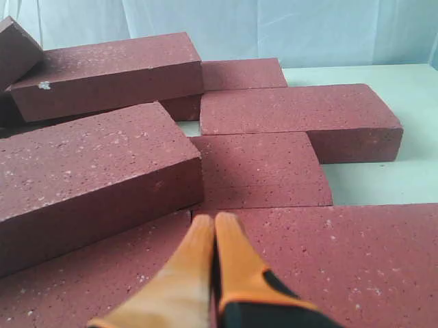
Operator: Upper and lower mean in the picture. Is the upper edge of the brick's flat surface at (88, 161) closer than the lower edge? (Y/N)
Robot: N
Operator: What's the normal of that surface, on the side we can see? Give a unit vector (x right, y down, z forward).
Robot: x=-0.06, y=-0.78, z=-0.62
